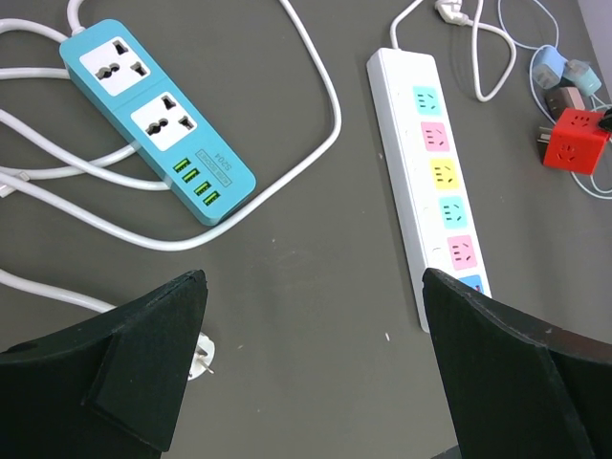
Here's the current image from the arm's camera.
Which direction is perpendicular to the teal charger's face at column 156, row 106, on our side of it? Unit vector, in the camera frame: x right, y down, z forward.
(0.32, -0.12, -0.94)
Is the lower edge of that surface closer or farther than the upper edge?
closer
